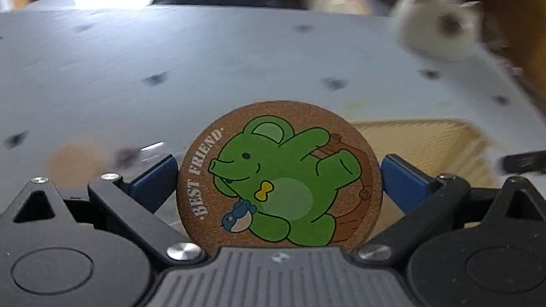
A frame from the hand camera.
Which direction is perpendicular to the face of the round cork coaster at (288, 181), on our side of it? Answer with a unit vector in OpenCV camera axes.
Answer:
[-0.02, -0.27, -0.96]
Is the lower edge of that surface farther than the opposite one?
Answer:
no
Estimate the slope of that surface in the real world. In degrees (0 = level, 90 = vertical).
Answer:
23°
